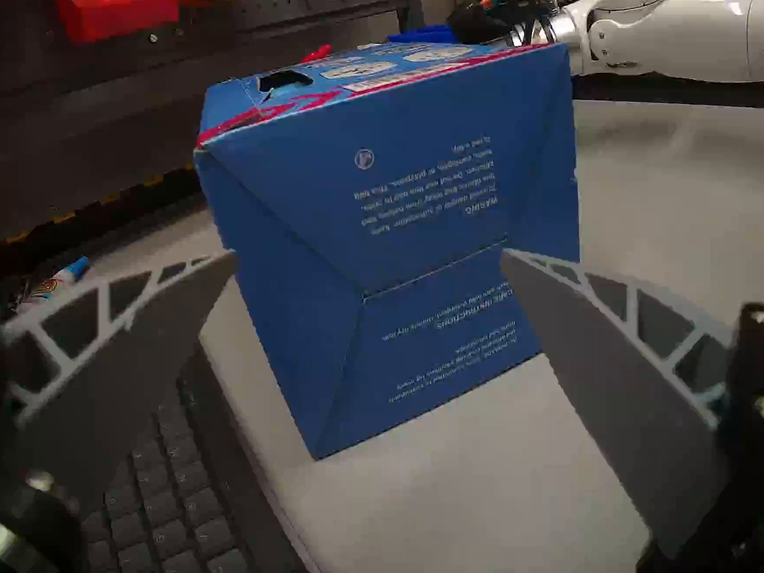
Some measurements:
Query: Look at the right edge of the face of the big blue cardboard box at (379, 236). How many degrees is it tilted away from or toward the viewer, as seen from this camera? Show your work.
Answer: Normal (right, down, forward): x=0.37, y=0.49, z=-0.79
Result: 24° away from the viewer
